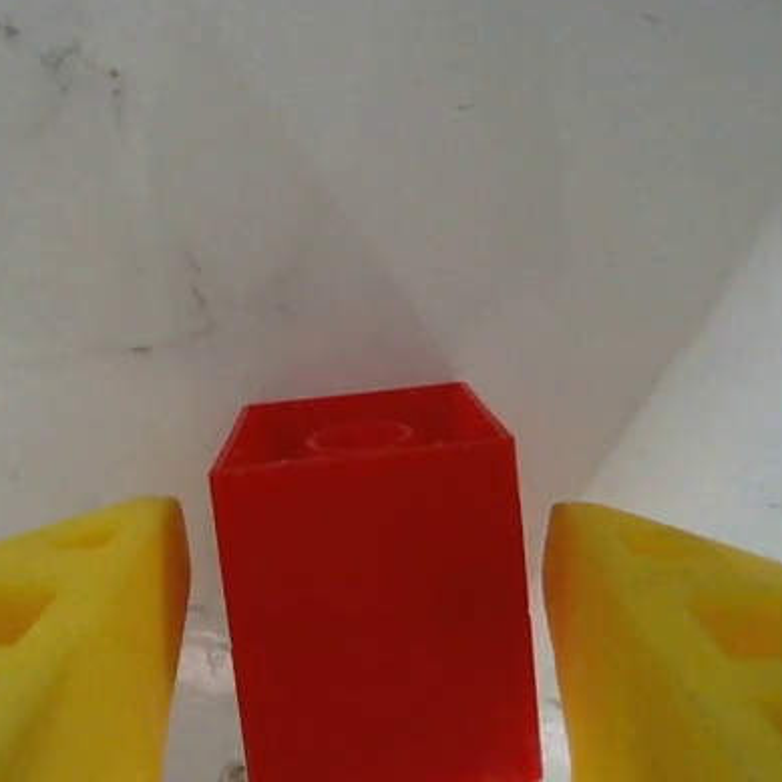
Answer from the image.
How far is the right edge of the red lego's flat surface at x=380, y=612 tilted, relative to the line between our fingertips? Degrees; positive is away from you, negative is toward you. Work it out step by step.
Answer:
Normal (right, down, forward): [0.06, 0.19, -0.98]
Line between the fingertips: [1.00, 0.01, 0.03]
Result: 2
